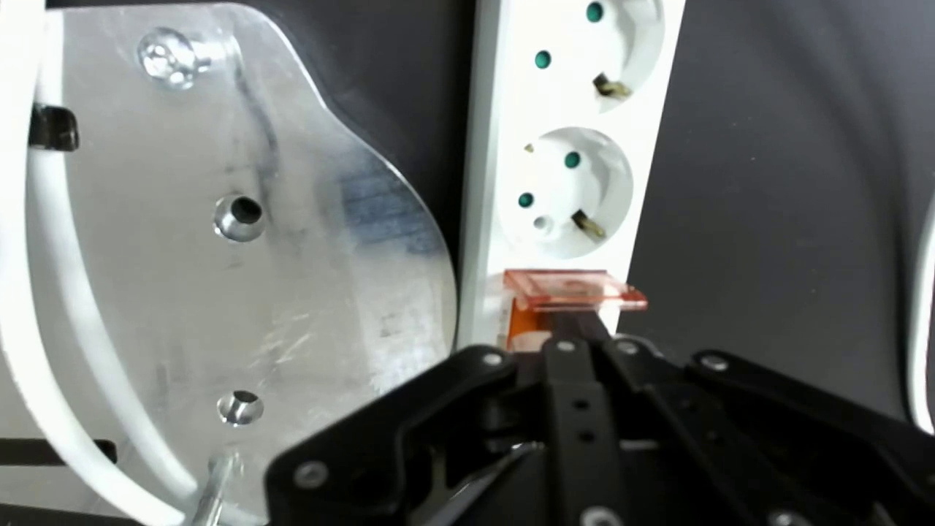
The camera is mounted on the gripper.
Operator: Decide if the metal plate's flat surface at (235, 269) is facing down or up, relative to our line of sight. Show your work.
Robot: Normal (right, down, forward): (0.14, 0.42, -0.90)
Result: down
